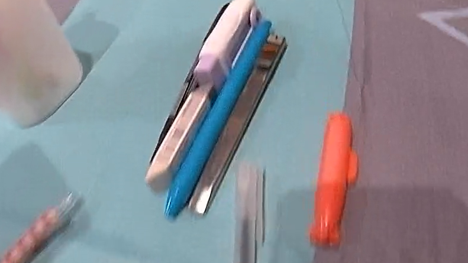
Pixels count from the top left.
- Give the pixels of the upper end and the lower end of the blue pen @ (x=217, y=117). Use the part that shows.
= (x=268, y=20) and (x=168, y=216)
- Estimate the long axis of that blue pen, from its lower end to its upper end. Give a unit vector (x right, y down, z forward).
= x=0.37, y=-0.78, z=0.50
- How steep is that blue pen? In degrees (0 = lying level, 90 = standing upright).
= 2°
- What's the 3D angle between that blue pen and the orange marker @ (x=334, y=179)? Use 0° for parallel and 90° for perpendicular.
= 7°
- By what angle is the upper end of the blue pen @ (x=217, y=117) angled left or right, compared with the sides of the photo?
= right by 27°
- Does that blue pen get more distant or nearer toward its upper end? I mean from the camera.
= more distant
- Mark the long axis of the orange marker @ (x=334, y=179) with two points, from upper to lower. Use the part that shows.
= (x=342, y=113) and (x=323, y=246)
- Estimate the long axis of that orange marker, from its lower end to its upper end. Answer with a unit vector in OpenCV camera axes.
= x=0.24, y=-0.81, z=0.53
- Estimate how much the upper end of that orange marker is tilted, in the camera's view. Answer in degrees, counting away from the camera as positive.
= 29
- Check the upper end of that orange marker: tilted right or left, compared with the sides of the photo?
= right
